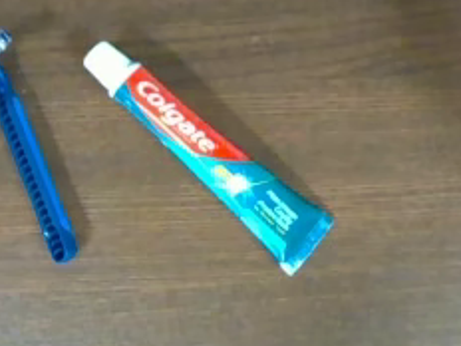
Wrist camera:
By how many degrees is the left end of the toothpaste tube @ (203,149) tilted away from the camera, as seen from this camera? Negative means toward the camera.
-1
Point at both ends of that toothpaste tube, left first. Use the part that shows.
(91,49) and (314,247)
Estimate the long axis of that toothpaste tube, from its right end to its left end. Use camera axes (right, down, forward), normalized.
x=-0.75, y=-0.66, z=-0.07
